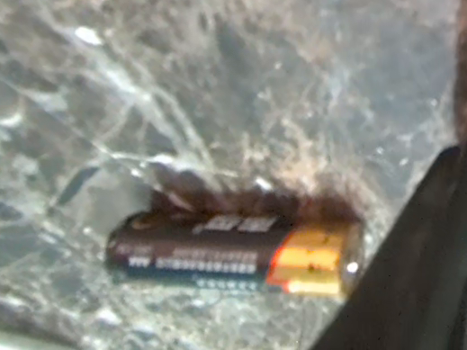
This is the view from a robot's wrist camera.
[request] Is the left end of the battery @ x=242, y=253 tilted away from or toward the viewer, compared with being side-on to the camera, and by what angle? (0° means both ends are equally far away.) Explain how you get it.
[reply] Ends: left x=106, y=242; right x=361, y=263
Axis, right to left (right, down, forward): (-0.84, -0.15, 0.52)
Result: away from the viewer by 30°
